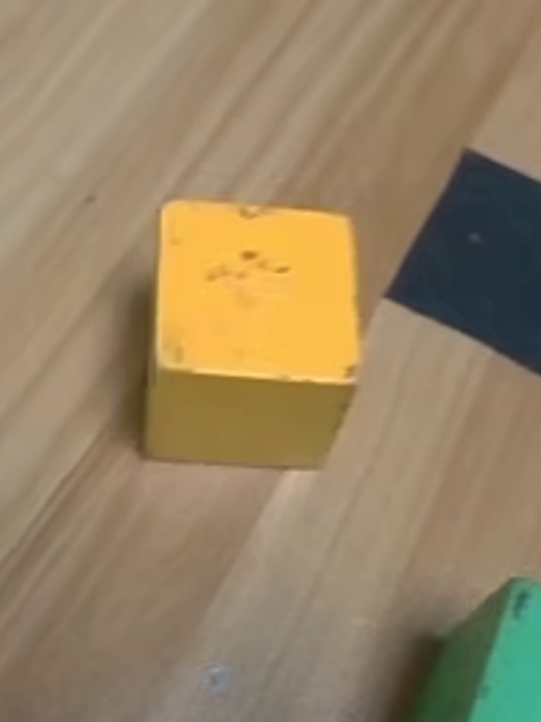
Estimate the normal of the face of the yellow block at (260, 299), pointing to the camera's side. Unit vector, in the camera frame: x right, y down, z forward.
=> (0.15, -0.50, -0.85)
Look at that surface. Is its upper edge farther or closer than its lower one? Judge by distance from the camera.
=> farther
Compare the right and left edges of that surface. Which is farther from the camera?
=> right
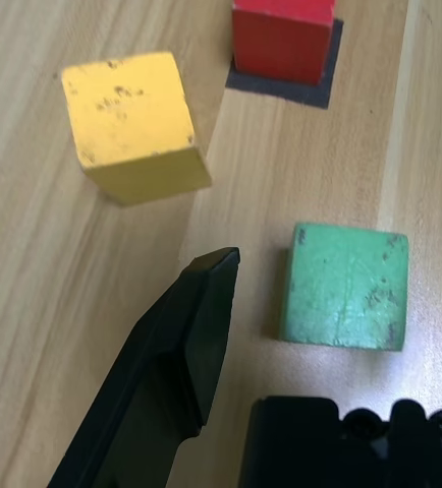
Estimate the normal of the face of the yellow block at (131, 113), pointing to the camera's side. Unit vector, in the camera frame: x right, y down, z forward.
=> (-0.10, -0.25, -0.96)
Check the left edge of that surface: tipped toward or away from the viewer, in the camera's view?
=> away
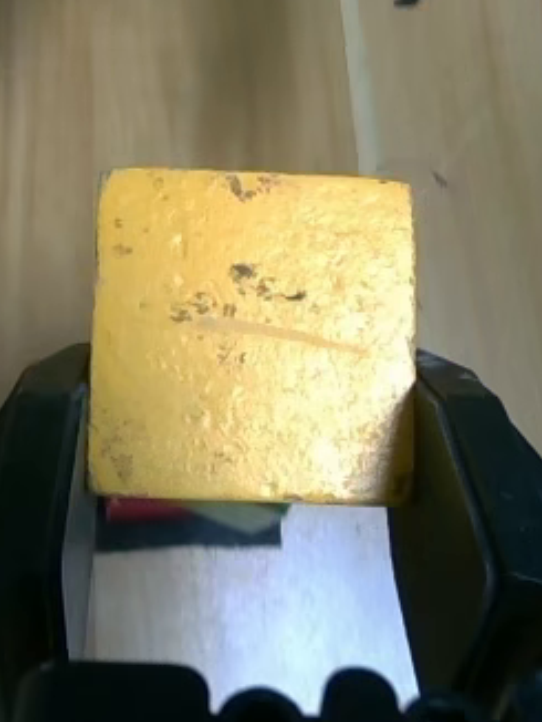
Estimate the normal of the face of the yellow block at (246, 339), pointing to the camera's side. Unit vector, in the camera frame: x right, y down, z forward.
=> (0.12, -0.13, -0.98)
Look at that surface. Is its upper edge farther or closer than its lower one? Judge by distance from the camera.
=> farther
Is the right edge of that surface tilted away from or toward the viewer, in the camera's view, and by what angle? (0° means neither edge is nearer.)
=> 6 deg away
